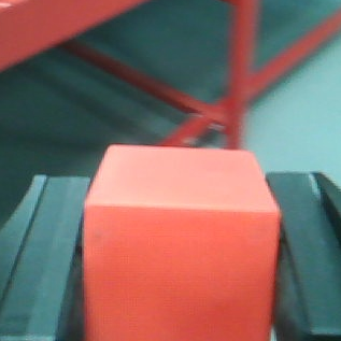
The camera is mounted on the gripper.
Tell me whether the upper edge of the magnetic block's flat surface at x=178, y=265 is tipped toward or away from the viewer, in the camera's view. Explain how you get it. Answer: Normal (right, down, forward): x=-0.01, y=0.39, z=-0.92
Result: toward the viewer
